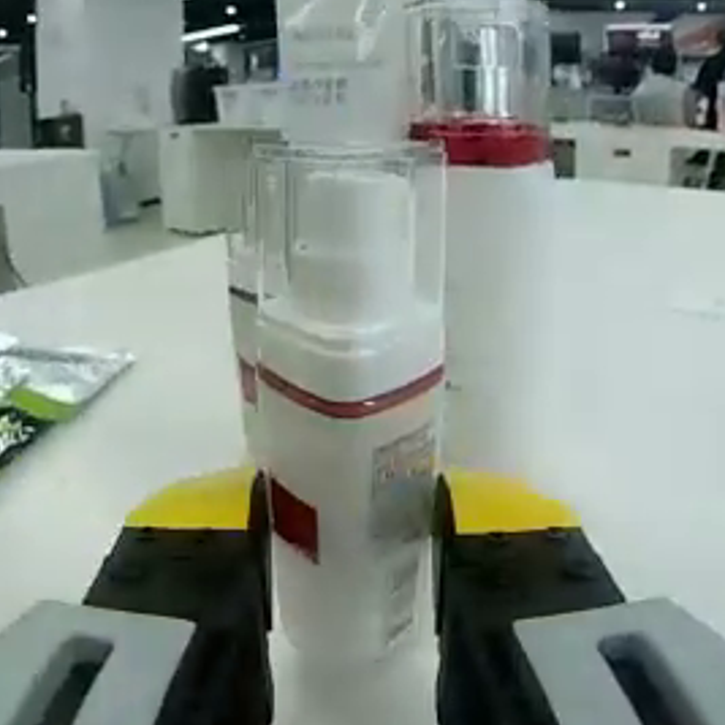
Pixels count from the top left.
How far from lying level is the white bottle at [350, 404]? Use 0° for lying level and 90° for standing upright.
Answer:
83 deg
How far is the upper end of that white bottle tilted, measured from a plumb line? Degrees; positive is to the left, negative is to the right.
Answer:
-2
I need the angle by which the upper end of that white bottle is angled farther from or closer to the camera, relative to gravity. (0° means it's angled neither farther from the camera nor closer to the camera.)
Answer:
farther from the camera by 7 deg
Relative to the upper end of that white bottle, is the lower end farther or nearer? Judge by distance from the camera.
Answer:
farther
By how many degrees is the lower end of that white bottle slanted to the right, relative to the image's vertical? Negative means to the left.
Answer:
0
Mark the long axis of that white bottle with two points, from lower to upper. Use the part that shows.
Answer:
[348, 661] and [353, 144]
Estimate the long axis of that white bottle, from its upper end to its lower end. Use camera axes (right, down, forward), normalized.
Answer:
(-0.01, 0.94, 0.34)
